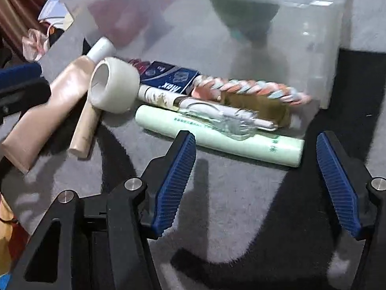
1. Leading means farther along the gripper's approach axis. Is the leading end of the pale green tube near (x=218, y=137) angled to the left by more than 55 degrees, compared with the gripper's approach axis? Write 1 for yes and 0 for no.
1
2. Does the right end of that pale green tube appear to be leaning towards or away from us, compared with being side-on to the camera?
Towards us
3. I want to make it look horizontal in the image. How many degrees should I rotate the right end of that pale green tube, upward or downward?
Turn it upward by 16 degrees
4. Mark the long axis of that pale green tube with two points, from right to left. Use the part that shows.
(x=301, y=158) and (x=136, y=110)
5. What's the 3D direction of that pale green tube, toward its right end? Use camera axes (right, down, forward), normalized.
(0.85, 0.28, -0.45)
